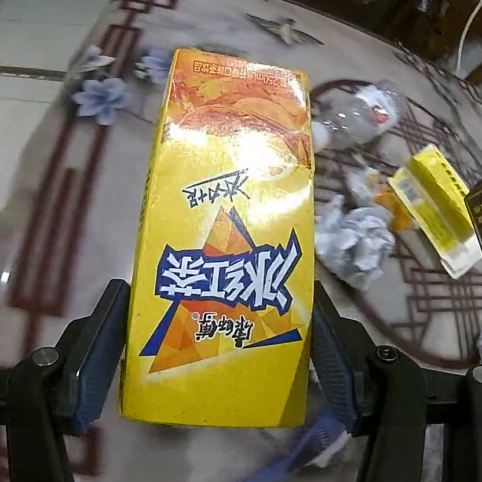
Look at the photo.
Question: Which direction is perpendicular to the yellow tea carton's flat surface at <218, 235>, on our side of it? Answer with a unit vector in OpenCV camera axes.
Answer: (0.22, -0.24, -0.95)

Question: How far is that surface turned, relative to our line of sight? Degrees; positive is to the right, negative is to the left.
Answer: 9

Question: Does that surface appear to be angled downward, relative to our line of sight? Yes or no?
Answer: no

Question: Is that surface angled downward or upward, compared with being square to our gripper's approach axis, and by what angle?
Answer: upward by 37°

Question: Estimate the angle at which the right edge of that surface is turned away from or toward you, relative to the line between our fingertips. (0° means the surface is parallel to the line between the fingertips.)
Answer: away from me by 7°

